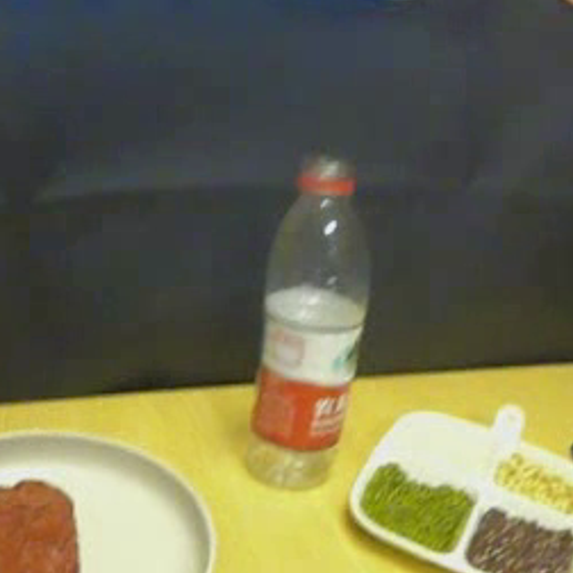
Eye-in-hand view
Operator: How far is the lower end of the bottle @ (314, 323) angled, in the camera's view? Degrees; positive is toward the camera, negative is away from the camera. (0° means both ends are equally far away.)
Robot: -14
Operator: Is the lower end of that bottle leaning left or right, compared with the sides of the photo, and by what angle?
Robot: left by 8 degrees
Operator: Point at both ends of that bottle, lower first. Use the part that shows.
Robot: (284, 488) and (328, 158)
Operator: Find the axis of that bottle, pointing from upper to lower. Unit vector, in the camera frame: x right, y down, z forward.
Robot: (-0.11, 0.98, 0.18)
